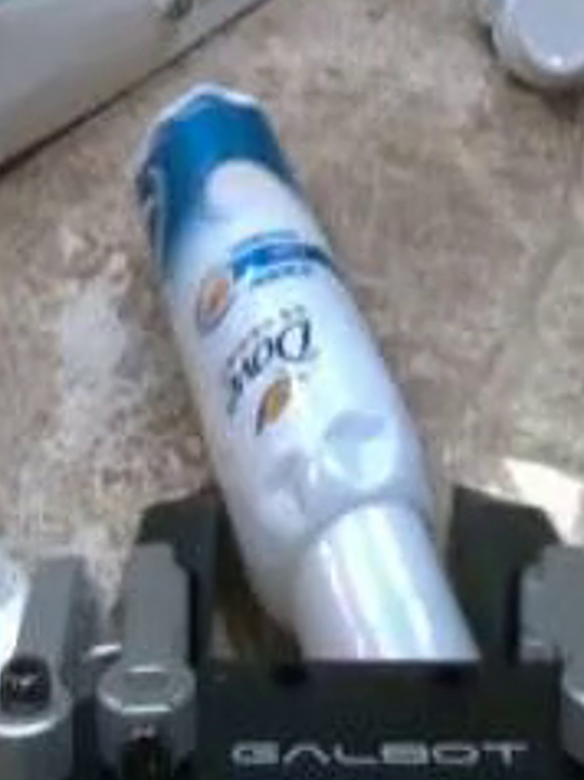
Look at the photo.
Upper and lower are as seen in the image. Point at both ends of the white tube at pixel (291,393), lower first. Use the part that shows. (401,708) and (187,95)
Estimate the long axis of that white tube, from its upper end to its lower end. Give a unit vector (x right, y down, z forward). x=0.34, y=0.72, z=-0.61
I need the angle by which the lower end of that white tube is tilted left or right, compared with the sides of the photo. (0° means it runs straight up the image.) 19 degrees right
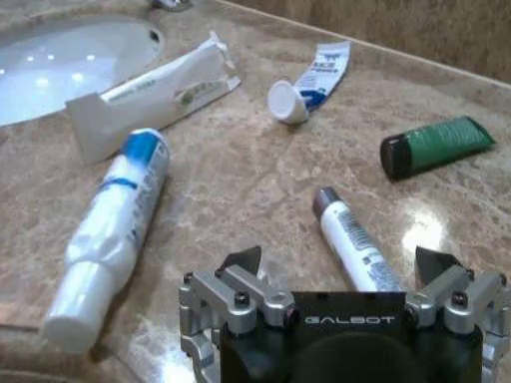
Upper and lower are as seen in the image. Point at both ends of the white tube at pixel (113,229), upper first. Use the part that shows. (156,131) and (60,349)
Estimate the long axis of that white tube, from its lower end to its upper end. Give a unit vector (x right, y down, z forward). x=0.08, y=-0.67, z=0.74
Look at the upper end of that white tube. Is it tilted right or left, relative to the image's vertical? right
